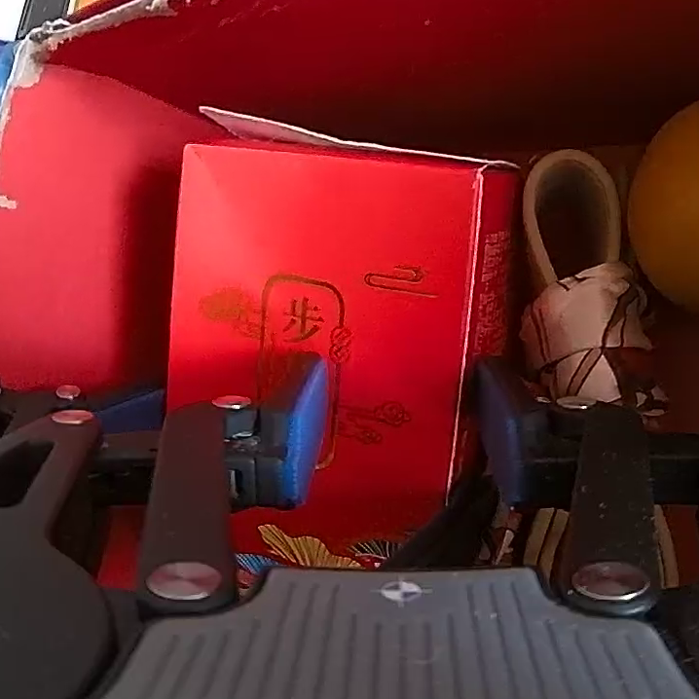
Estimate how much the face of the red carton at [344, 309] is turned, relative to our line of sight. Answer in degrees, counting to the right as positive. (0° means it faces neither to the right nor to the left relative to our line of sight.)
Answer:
-23
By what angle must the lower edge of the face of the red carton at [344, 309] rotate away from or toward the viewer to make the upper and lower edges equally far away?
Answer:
Turn it 4 deg toward the viewer
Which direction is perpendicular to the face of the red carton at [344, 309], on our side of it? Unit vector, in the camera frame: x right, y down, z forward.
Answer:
x=-0.38, y=0.11, z=-0.92
